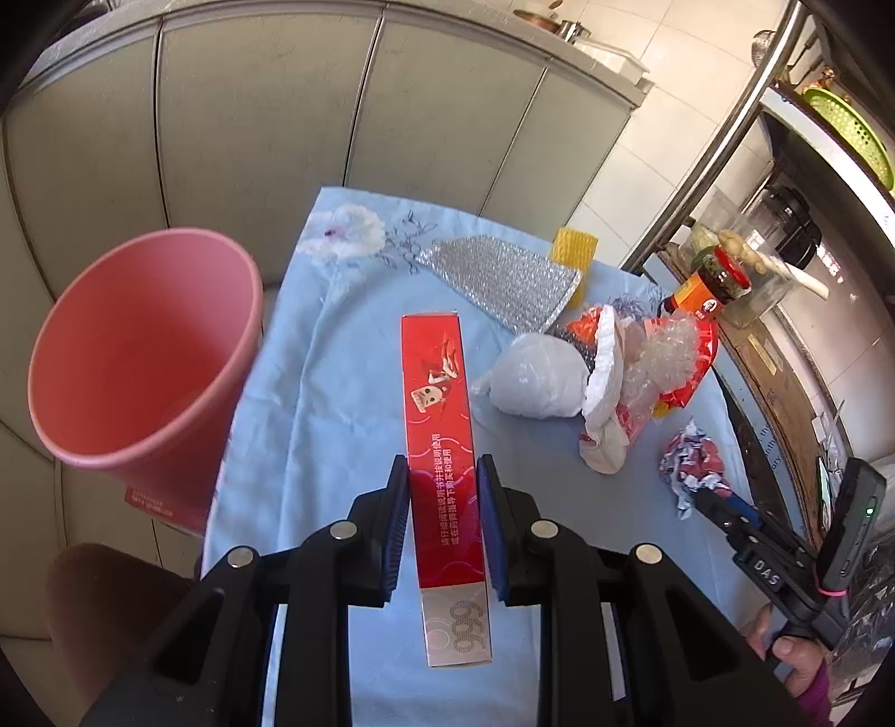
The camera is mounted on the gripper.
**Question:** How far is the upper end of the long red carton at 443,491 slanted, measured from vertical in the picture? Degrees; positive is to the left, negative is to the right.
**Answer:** 6

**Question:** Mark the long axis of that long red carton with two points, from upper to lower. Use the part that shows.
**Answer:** 427,313 and 462,666

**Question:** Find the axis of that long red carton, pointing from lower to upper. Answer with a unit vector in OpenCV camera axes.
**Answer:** [-0.10, -0.90, 0.43]

